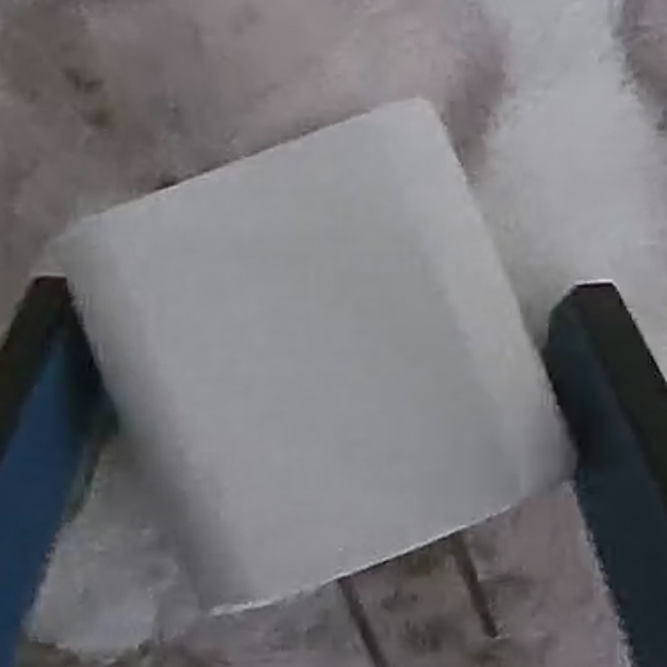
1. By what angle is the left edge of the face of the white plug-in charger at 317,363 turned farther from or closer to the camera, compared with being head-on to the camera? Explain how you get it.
Normal (right, down, forward): x=0.03, y=-0.03, z=-1.00
Result: Closer to the camera by 1 deg
